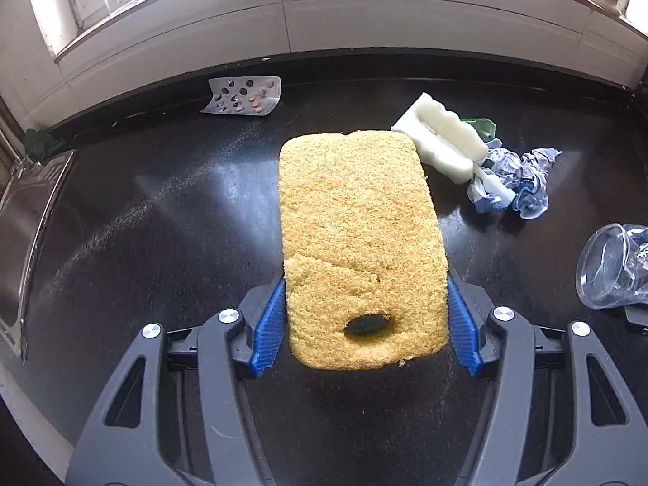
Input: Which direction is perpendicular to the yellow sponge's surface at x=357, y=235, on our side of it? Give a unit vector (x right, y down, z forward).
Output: (-0.06, -0.30, -0.95)
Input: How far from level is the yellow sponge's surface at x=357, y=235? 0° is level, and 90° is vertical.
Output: 8 deg.
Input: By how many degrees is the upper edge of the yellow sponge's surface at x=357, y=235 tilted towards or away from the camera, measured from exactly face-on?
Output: 19 deg away from the camera.
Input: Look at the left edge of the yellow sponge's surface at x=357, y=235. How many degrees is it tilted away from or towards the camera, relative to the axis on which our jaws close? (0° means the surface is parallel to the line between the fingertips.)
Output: 3 deg towards the camera.
